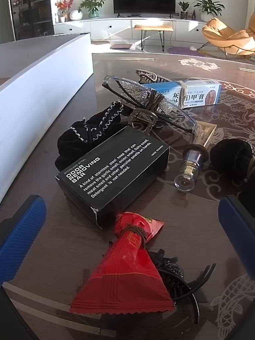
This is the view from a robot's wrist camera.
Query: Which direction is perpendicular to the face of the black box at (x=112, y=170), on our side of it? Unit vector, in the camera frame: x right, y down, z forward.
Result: [-0.03, -0.66, -0.75]
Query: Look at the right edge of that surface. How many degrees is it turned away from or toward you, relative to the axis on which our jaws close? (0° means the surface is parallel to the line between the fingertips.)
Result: toward me by 2 degrees
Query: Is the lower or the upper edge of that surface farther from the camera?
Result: the upper edge
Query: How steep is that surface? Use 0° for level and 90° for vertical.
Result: 1 degree
